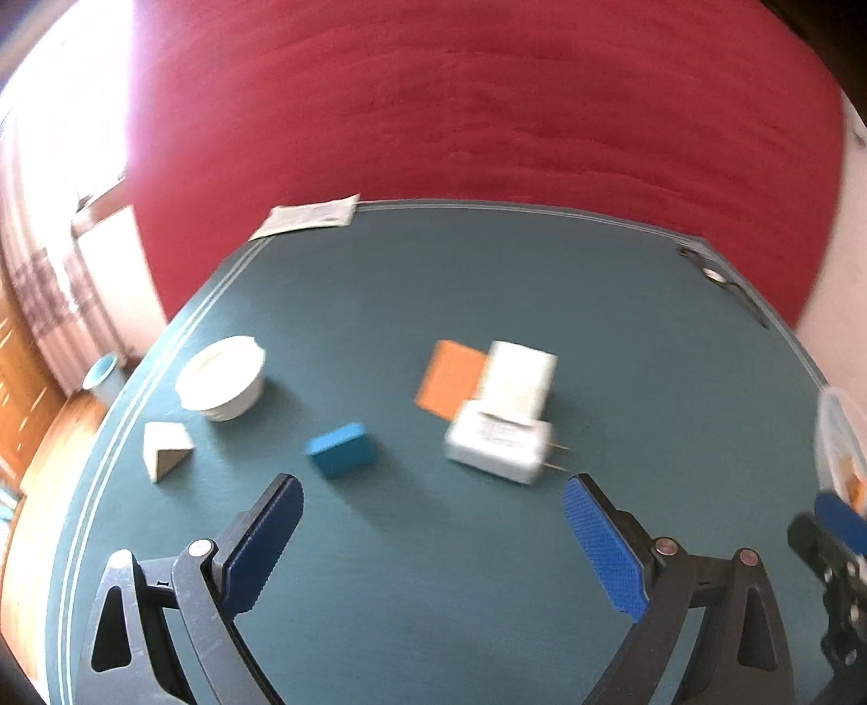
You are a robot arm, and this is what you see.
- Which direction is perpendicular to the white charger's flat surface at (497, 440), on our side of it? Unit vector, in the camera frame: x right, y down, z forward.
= x=-0.09, y=-0.66, z=-0.75
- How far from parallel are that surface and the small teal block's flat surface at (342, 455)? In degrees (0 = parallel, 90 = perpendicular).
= 85°
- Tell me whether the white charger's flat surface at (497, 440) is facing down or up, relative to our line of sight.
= up
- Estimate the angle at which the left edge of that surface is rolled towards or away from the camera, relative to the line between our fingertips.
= 6° away
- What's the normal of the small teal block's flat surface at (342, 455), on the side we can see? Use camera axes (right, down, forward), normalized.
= x=0.45, y=0.58, z=-0.68
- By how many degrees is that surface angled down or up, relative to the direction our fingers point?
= 30° down
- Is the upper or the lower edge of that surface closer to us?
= upper
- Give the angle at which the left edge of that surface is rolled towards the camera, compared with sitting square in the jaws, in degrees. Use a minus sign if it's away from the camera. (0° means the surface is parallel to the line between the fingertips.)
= 27
